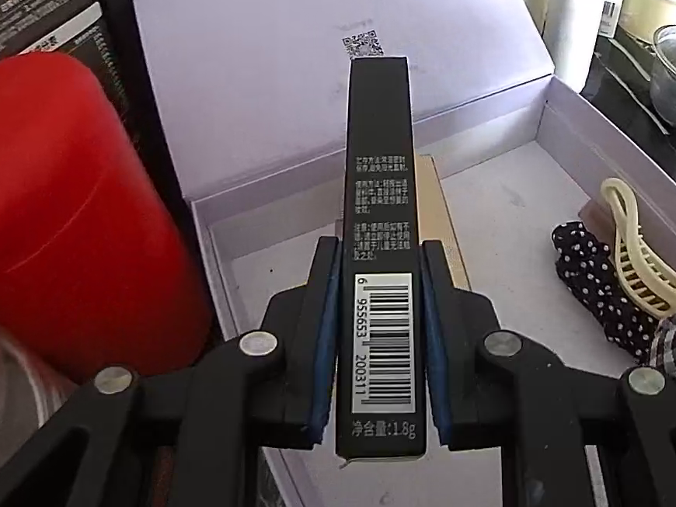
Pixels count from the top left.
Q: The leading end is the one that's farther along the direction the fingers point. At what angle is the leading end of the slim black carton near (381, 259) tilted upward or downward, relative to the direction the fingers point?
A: 34 deg upward
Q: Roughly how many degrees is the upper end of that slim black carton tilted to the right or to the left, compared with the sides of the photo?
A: 1 deg to the right
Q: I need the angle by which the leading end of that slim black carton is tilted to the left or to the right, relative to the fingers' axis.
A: 1 deg to the right
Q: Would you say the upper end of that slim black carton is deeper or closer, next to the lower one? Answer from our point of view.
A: deeper
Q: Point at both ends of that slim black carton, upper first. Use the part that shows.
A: (382, 57) and (378, 459)
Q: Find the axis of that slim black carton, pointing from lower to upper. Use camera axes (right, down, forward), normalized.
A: (0.06, -0.90, 0.44)
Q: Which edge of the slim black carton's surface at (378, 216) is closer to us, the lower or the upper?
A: the lower edge
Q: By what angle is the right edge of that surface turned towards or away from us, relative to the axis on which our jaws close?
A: 3 deg towards us
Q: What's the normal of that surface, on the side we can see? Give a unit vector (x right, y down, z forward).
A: (-0.10, -0.45, -0.89)
